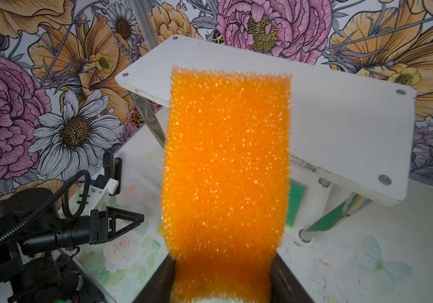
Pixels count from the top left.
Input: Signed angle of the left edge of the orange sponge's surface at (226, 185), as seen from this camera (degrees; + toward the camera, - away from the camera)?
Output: 5
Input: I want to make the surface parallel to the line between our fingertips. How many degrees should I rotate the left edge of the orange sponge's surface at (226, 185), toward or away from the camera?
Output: Turn it 3° away from the camera.
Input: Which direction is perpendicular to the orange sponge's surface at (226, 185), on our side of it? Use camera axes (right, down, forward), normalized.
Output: x=0.03, y=-0.18, z=-0.98
